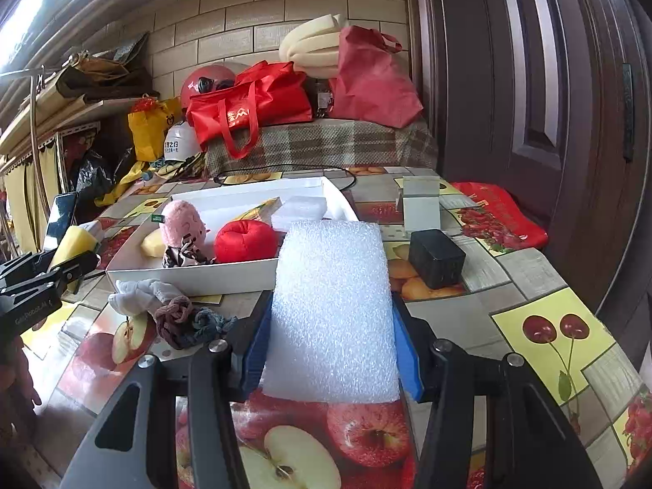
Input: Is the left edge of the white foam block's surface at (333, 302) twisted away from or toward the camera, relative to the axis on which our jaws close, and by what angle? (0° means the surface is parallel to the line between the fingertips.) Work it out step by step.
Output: Normal (right, down, forward): (-0.10, -0.60, -0.80)
Line between the fingertips: (1.00, 0.00, -0.01)
Result: Away by 5 degrees.
